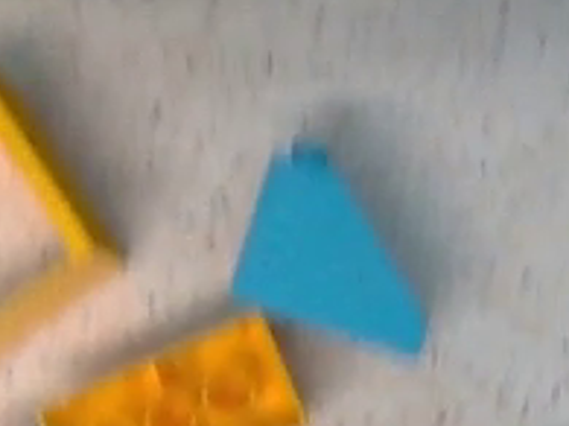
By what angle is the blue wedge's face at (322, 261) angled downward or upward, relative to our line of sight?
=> upward by 5°
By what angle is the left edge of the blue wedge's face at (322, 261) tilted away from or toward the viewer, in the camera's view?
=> away from the viewer by 5°
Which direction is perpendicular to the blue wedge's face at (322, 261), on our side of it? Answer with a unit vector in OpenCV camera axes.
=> (-0.12, -0.14, -0.98)
